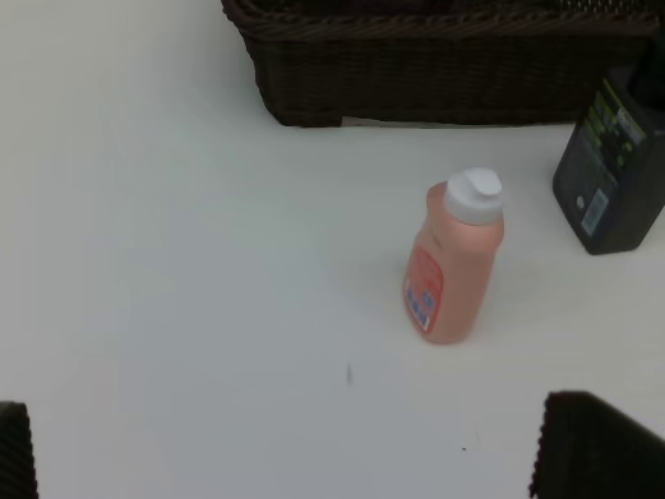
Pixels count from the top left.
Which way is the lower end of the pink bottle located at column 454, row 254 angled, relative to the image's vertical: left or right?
left

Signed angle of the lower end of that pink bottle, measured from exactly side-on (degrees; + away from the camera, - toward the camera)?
44

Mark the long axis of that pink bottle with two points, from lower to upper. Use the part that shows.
column 429, row 341 and column 479, row 167

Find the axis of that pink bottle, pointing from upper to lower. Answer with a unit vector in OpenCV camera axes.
(-0.09, 0.70, 0.71)

